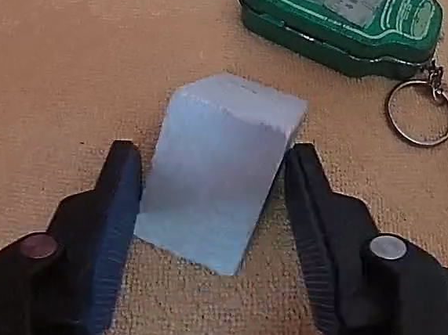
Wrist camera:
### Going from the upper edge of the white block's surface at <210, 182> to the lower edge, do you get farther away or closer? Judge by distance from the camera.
Farther away

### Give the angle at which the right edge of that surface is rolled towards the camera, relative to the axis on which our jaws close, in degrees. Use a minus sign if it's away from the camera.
14

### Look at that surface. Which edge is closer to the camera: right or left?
Right

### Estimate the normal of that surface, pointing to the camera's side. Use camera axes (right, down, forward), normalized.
(-0.20, 0.24, -0.95)

